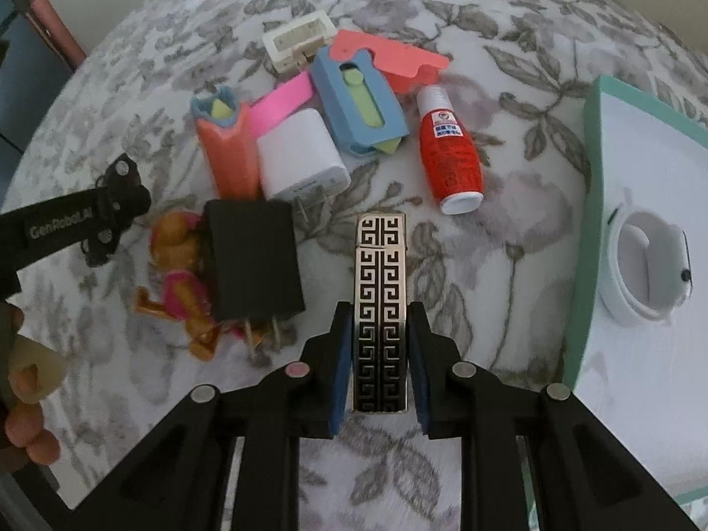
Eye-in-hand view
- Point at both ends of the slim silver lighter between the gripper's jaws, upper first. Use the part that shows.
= column 378, row 212 and column 380, row 413
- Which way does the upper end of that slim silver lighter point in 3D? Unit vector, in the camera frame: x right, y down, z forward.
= [0.02, -0.96, 0.27]
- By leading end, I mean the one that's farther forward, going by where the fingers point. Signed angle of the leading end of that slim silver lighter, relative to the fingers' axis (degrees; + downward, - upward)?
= -53
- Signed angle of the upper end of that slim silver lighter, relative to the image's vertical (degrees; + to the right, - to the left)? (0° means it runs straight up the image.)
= -1
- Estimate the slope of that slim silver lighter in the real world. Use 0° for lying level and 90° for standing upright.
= 2 deg
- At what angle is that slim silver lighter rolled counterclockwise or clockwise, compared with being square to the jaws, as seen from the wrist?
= 1 deg counterclockwise
